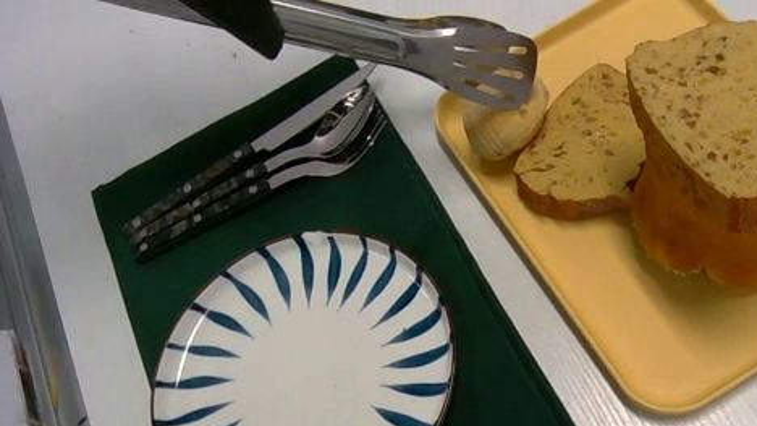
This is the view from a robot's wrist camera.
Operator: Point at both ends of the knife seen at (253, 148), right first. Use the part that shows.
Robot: (377, 70) and (124, 231)
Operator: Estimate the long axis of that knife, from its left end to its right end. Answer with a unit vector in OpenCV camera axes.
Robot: (0.84, -0.54, 0.02)
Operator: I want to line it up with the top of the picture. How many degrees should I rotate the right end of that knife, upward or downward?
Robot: turn it 32° down
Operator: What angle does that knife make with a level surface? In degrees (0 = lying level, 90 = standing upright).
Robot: 1°
